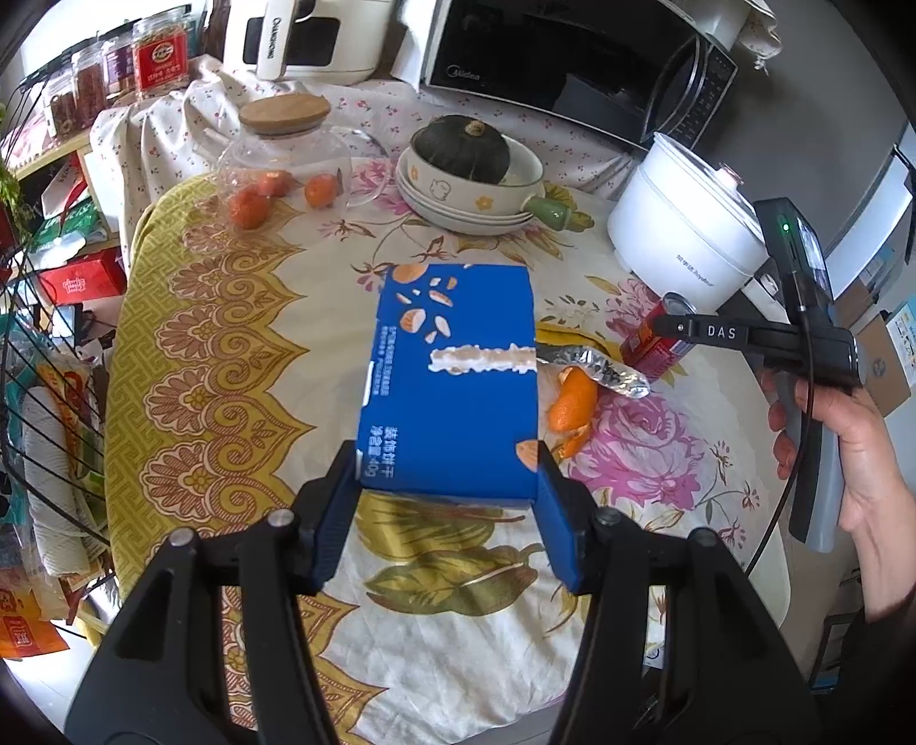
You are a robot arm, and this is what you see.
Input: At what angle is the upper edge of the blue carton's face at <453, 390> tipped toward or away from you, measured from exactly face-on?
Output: 19 degrees away from me
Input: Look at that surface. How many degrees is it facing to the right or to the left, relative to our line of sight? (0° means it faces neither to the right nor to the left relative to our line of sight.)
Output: 0 degrees
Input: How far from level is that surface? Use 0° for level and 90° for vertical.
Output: 18 degrees
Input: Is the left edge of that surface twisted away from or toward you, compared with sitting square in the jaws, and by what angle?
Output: 3 degrees away from me
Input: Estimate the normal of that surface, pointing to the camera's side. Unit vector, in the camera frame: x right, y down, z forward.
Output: (0.00, -0.37, -0.93)
